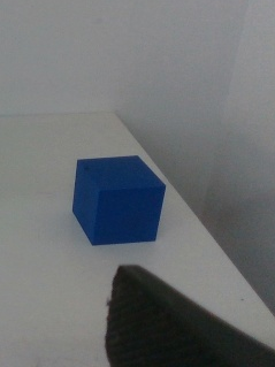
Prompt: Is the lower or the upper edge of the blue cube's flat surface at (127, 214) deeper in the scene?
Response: lower

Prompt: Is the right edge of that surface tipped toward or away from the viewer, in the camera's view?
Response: away

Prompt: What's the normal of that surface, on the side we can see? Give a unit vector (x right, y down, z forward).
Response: (0.38, 0.50, -0.78)

